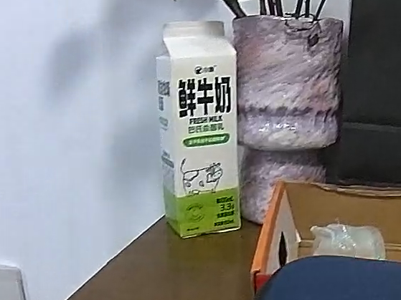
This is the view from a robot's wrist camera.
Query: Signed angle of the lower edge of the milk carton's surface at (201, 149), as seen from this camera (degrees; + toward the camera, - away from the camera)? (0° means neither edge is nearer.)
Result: -10
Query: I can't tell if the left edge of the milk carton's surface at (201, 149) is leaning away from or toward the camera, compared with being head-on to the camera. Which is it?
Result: toward
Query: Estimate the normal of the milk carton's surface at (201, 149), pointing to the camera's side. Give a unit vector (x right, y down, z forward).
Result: [0.27, 0.17, -0.95]
